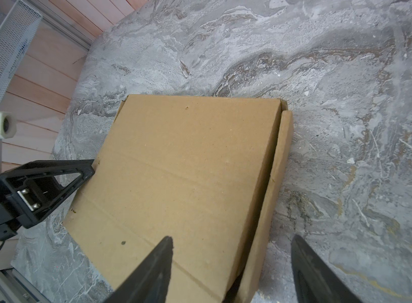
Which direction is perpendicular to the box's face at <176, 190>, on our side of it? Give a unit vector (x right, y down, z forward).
(-0.57, -0.31, -0.76)
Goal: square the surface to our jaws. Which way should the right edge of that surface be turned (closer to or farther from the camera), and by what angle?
Turn it farther from the camera by 27 degrees
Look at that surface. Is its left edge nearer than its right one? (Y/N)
N
